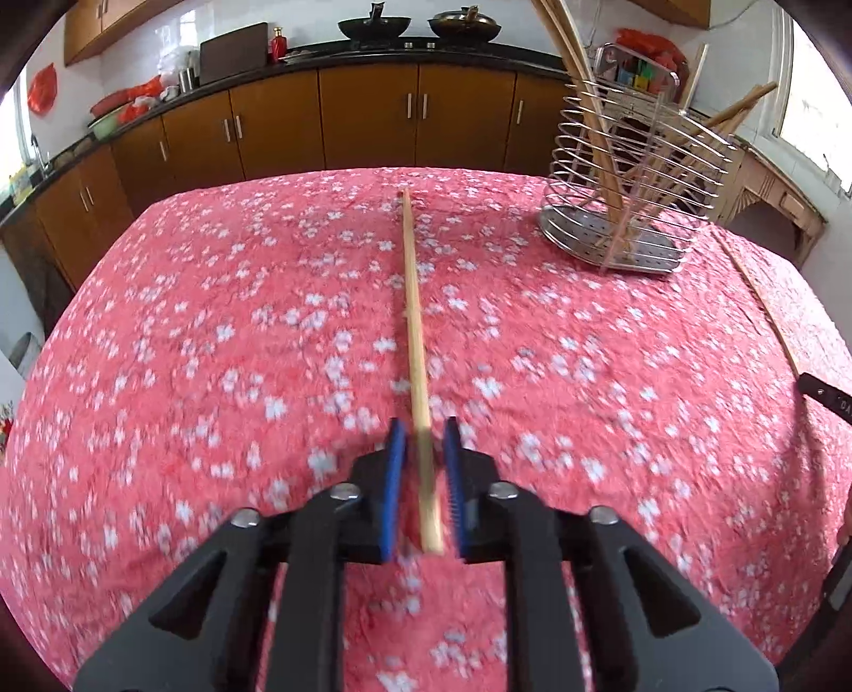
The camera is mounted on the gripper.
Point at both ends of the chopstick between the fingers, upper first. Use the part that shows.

(405, 188) and (433, 554)

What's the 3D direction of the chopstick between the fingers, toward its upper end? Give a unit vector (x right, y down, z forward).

x=-0.08, y=-0.76, z=0.64

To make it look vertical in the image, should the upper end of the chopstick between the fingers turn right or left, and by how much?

Turn it right by 4 deg

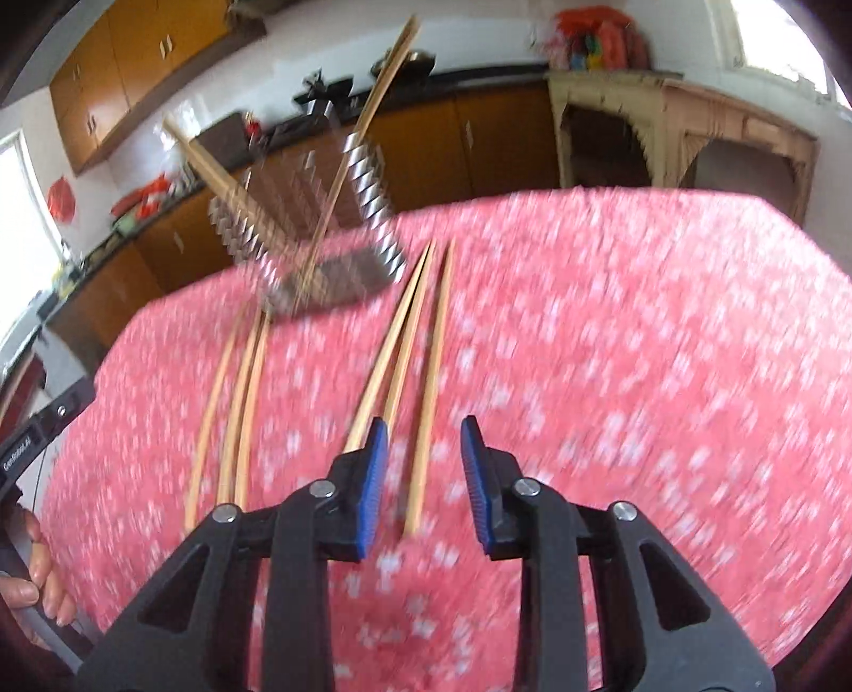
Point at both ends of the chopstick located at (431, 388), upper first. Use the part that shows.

(451, 240) and (409, 536)

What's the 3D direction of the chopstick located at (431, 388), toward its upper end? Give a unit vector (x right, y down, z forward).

x=0.12, y=-0.71, z=0.69

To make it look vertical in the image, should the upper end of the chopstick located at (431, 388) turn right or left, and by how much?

Turn it left by 8 deg

